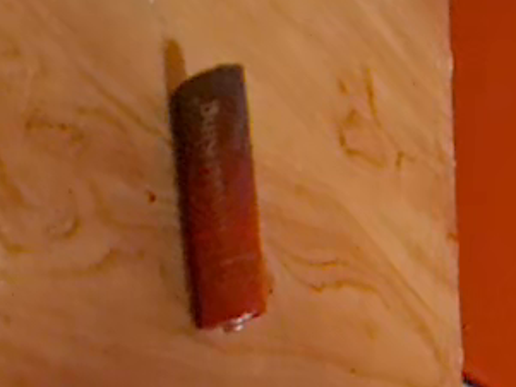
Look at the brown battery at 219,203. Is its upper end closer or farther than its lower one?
farther
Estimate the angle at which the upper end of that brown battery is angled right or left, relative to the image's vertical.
left by 7°
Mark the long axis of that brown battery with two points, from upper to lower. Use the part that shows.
203,70 and 234,328
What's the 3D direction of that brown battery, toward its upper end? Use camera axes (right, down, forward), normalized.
(-0.22, -0.96, 0.15)
